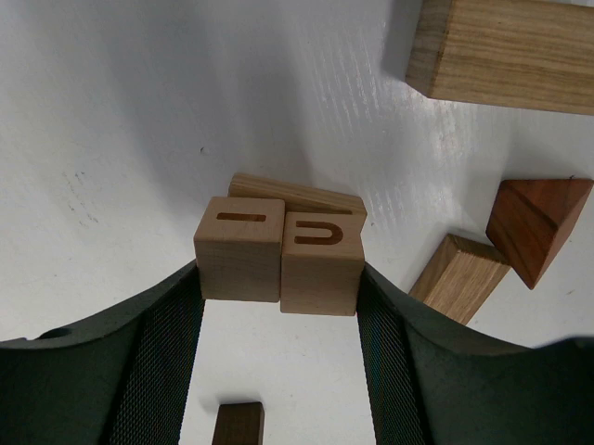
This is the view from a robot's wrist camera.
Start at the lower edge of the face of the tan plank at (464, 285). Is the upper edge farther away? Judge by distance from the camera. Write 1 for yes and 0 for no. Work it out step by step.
Normal (right, down, forward): x=0.00, y=0.50, z=-0.86
Result: 0
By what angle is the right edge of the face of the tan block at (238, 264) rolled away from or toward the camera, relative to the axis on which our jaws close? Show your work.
Normal (right, down, forward): x=-0.01, y=0.55, z=-0.84
Line between the fingertips: x=1.00, y=0.01, z=0.00
Result: 0 deg
